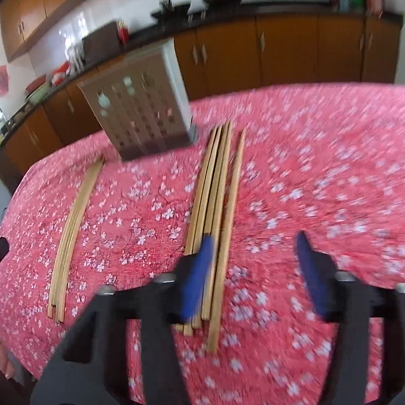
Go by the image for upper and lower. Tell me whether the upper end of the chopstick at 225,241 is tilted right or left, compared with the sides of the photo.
right
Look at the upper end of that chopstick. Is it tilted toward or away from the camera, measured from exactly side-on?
away
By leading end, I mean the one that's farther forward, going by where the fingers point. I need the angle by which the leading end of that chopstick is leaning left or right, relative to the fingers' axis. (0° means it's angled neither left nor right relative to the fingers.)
right by 4 deg
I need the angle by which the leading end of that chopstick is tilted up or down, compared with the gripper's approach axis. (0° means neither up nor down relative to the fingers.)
up by 34 deg
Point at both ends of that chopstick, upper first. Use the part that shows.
243,129 and 211,351
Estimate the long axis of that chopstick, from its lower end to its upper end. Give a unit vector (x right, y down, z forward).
x=0.21, y=-0.81, z=0.55
